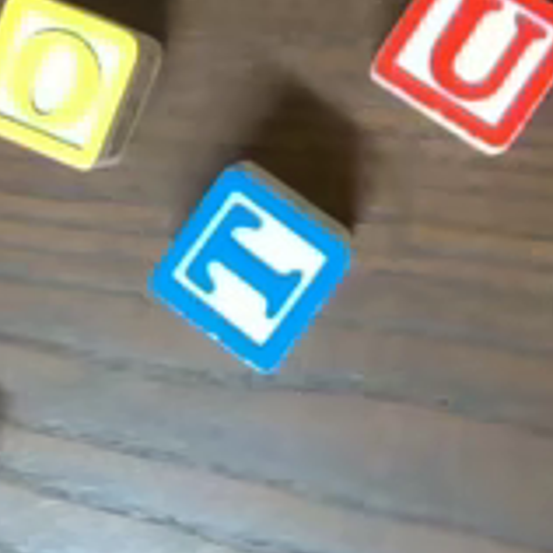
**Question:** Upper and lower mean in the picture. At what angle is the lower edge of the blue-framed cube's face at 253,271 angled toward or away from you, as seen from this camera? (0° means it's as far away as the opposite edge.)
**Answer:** Away by 8 deg

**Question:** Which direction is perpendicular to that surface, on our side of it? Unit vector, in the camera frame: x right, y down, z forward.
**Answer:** x=-0.08, y=0.14, z=-0.99

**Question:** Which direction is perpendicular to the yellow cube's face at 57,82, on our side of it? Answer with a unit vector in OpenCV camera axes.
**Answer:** x=-0.08, y=0.15, z=-0.99

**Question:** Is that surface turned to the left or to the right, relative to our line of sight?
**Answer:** Left

